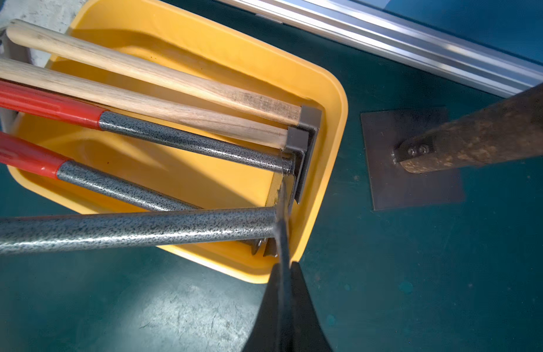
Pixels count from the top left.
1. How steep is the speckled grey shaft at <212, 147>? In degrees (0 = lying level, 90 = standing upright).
13 degrees
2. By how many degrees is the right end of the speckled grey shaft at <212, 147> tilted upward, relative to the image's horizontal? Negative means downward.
-14
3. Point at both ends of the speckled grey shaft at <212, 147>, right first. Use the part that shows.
<293, 168> and <99, 118>
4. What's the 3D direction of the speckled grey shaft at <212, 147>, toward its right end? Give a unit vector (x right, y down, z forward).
[0.96, 0.22, 0.19]
